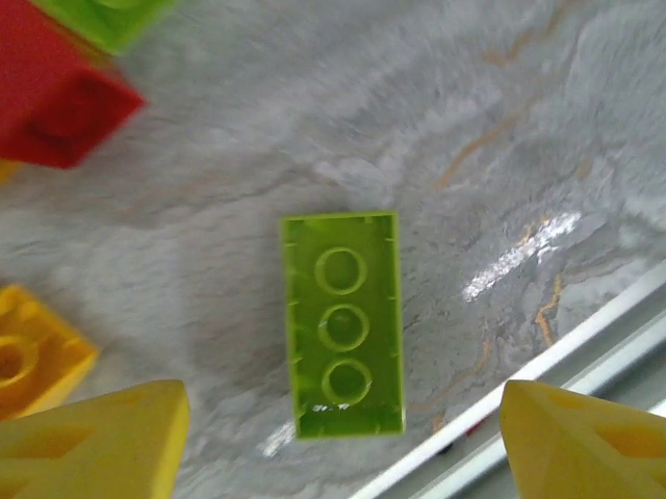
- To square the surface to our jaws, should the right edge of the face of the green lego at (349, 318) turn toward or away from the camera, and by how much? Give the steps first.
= Normal (right, down, forward): x=0.08, y=0.09, z=-0.99
Line between the fingertips: x=1.00, y=0.00, z=-0.03
Result: Turn it 6 deg toward the camera.
